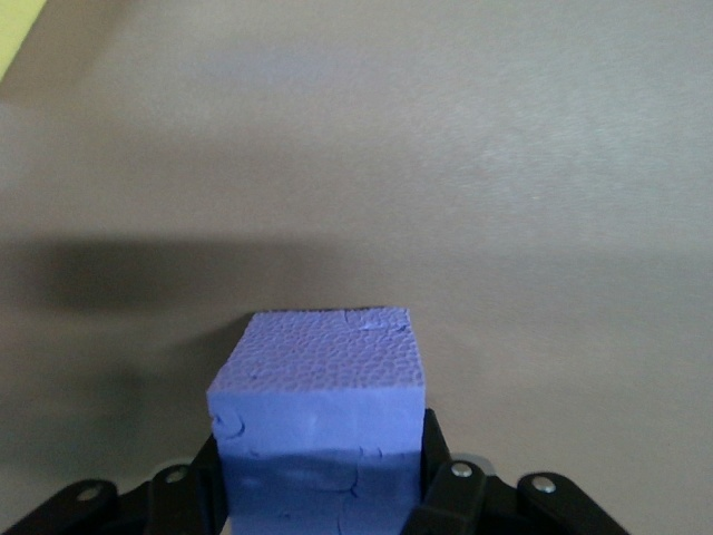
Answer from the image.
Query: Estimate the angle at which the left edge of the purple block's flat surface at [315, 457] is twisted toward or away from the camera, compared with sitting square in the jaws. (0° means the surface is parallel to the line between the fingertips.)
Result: 0 degrees
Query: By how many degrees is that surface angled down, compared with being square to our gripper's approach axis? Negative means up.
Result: 7
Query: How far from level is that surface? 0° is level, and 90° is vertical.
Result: 6 degrees
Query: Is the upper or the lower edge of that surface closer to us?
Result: the upper edge
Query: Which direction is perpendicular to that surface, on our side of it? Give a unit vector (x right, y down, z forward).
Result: (0.00, 0.23, -0.97)
